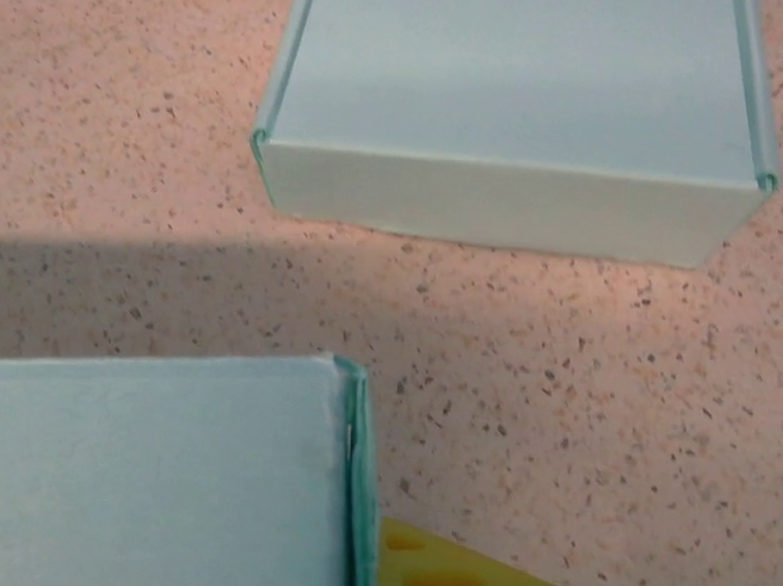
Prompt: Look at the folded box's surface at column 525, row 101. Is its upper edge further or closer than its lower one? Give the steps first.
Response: Normal (right, down, forward): (0.00, -0.46, -0.89)
Result: Further

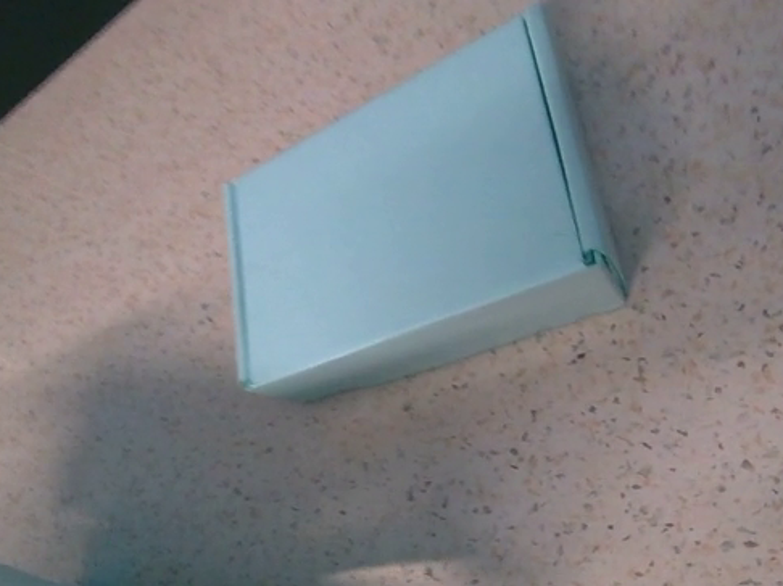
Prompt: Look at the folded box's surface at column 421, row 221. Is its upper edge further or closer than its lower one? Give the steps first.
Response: Normal (right, down, forward): (-0.52, -0.28, -0.81)
Result: Further

